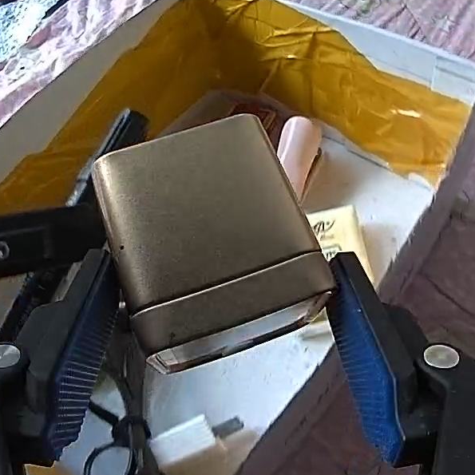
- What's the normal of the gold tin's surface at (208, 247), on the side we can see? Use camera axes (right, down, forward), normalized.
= [-0.04, -0.35, -0.94]
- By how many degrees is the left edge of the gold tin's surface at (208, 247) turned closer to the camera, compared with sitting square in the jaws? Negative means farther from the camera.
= -4
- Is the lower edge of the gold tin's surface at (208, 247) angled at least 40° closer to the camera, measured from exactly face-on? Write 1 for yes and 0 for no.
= 0
